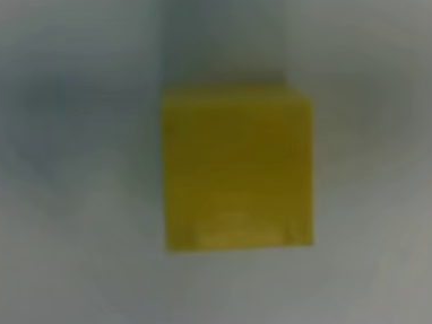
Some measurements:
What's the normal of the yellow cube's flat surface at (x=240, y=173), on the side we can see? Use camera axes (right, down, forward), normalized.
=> x=0.04, y=0.20, z=-0.98
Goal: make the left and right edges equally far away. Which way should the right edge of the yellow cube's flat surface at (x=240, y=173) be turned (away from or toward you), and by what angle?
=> turn it 4° toward me
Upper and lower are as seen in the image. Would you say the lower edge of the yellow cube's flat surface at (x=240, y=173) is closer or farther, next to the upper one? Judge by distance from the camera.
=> farther
